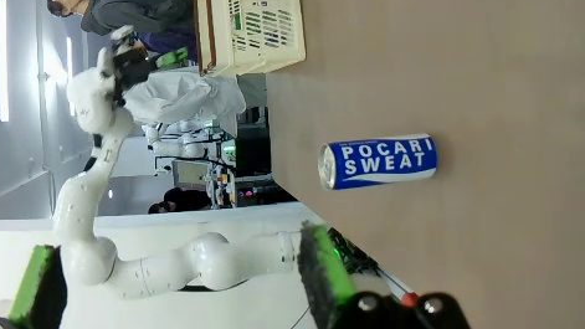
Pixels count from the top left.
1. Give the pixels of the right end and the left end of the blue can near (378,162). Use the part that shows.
(437,154) and (318,170)
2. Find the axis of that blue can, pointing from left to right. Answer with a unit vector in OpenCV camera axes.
(0.98, -0.11, 0.16)
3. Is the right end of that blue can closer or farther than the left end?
Farther.
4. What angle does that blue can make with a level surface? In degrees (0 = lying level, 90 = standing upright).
84°.
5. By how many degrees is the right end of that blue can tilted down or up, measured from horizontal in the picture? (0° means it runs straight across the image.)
Up by 8°.
